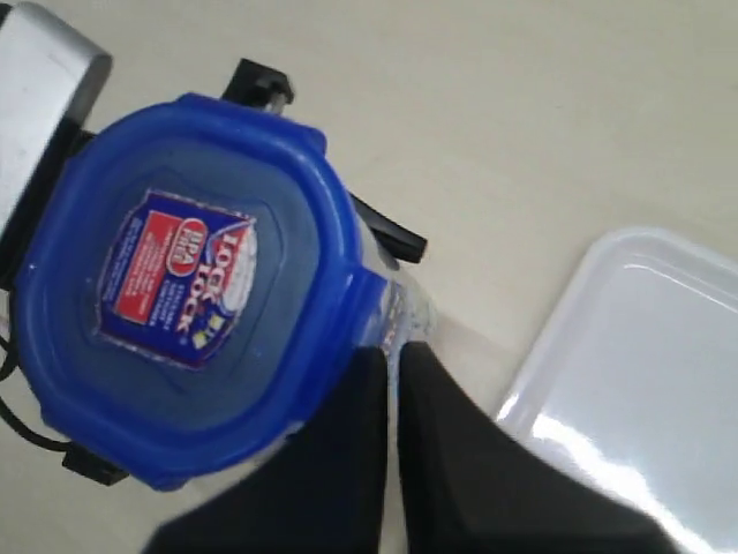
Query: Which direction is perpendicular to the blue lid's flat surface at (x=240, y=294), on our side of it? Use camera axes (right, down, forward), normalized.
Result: [-0.25, -0.12, -0.96]
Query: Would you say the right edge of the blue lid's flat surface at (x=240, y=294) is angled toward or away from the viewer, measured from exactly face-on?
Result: Toward the viewer.
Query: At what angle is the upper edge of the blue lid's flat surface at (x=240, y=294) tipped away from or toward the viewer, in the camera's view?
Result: Away from the viewer by 6°.
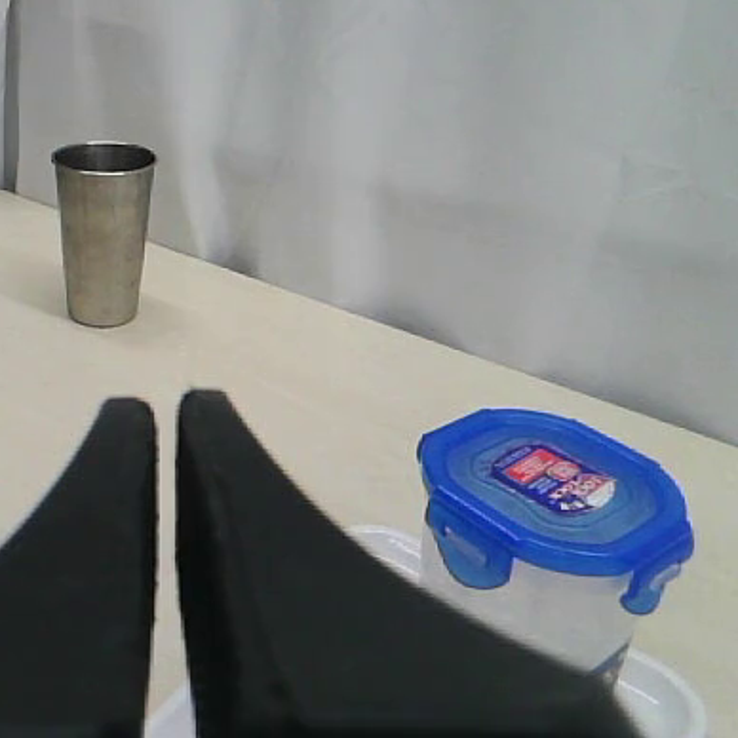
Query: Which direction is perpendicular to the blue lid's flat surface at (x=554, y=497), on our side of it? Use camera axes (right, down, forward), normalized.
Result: [0.13, -0.86, -0.49]
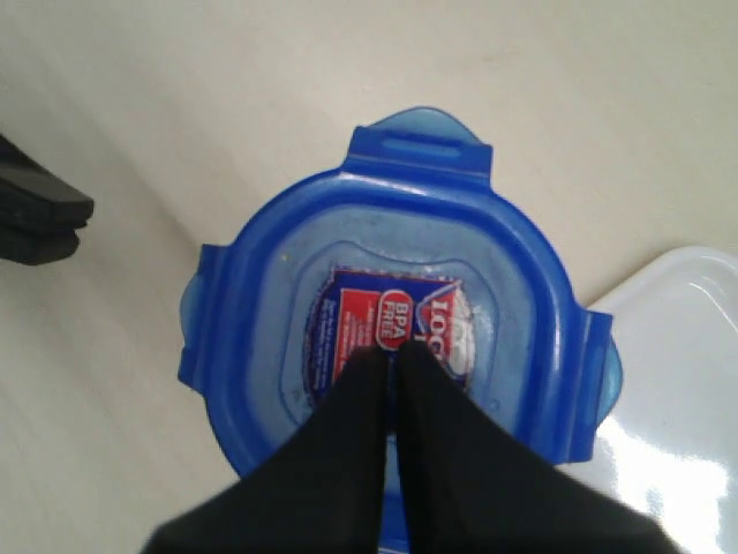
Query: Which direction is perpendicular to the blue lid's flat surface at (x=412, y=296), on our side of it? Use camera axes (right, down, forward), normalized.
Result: [-0.05, -0.04, -1.00]
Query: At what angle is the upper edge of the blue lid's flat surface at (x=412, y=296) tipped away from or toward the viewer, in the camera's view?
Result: Away from the viewer by 1°.
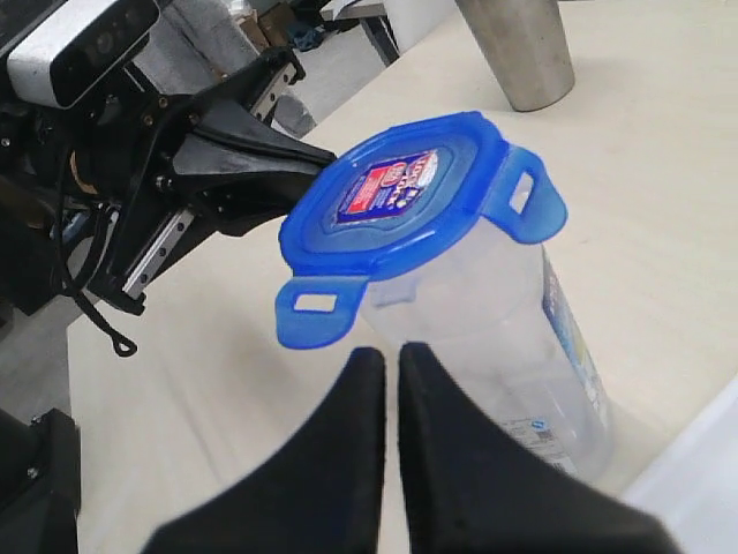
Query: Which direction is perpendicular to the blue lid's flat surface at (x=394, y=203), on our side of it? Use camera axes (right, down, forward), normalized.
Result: [-0.46, -0.67, -0.58]
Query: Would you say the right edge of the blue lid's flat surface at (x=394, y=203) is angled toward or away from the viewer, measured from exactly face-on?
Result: Toward the viewer.
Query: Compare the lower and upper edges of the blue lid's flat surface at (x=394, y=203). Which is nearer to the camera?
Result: The lower edge.
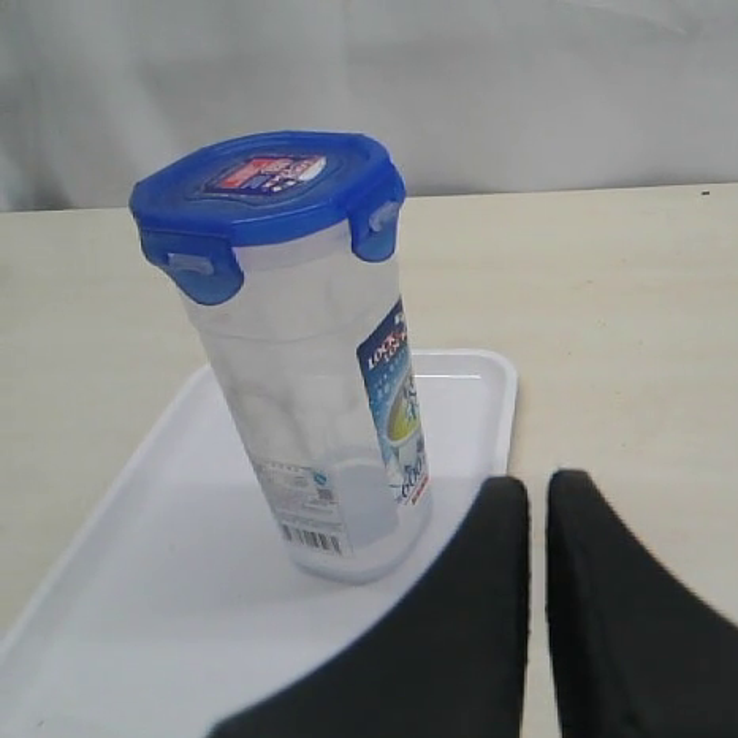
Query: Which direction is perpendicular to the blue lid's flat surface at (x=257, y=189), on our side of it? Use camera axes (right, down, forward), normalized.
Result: [-0.18, -0.81, -0.56]
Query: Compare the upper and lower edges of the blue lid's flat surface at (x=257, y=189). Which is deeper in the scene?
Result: The upper edge.
